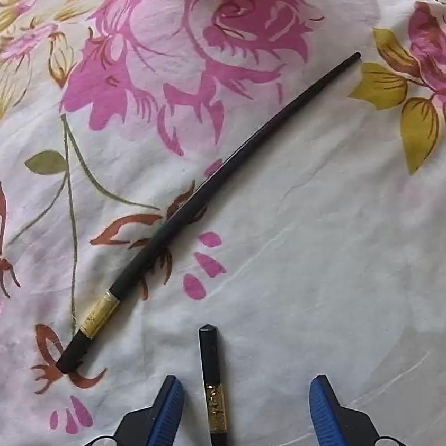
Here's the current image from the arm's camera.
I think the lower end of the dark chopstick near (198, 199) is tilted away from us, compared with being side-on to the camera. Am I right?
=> no
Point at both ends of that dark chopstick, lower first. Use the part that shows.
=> (60, 371) and (359, 54)
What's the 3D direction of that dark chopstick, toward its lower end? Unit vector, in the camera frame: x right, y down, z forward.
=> x=-0.67, y=0.73, z=-0.14
